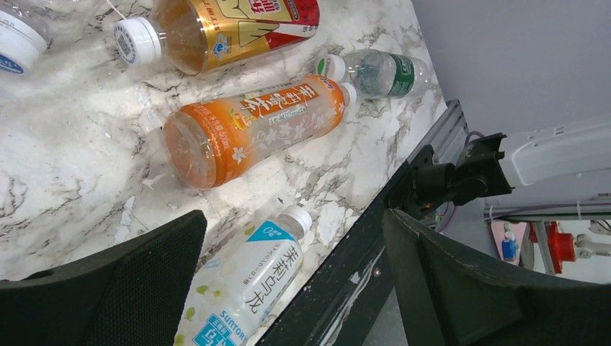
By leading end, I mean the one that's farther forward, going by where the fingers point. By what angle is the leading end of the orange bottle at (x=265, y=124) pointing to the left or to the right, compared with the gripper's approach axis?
41 degrees to the right.
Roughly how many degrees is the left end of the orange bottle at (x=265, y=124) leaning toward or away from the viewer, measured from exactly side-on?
44 degrees toward the viewer.
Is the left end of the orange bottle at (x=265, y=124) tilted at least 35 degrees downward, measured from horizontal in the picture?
Nope.
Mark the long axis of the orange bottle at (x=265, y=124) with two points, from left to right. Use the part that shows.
(x=172, y=159) and (x=355, y=90)
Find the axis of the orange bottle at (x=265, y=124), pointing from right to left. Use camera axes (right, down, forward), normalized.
[-0.63, 0.38, -0.67]
